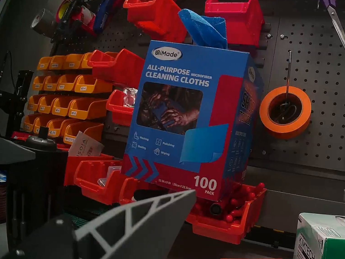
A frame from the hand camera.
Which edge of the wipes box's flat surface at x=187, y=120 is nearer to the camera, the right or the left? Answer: the right edge
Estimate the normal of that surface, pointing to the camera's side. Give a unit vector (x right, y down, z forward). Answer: [-0.49, -0.07, -0.87]
